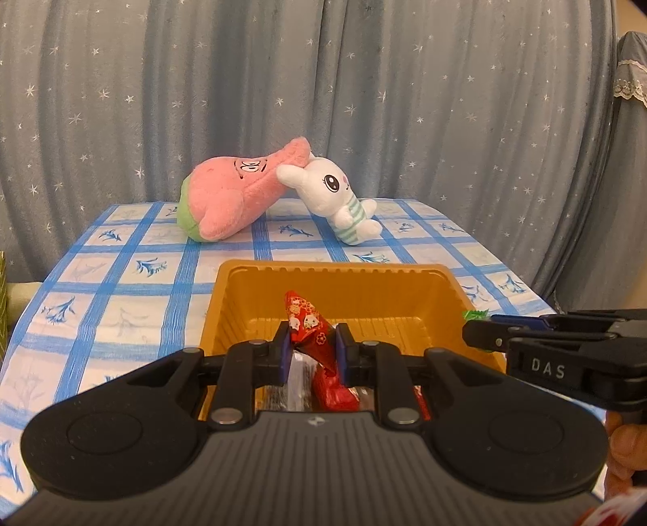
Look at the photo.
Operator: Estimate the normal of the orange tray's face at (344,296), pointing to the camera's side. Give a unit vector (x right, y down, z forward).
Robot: [0.13, 0.37, -0.92]
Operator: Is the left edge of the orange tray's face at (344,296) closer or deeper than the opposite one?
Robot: closer
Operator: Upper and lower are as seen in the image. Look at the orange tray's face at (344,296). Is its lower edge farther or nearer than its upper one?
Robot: farther
